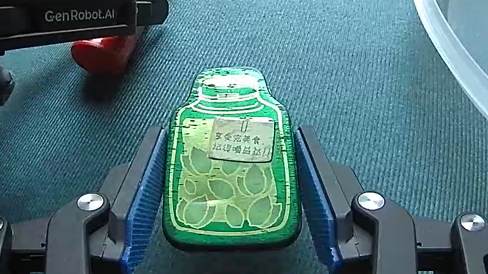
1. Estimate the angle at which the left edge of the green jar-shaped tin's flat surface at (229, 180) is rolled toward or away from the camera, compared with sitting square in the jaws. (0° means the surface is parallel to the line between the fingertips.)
away from the camera by 3°
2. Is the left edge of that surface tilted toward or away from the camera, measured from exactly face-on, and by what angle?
away from the camera by 4°
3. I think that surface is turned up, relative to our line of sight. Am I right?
yes
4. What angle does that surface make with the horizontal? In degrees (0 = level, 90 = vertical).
9°
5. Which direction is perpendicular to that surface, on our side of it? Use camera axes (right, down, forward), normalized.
x=-0.03, y=-0.41, z=-0.91
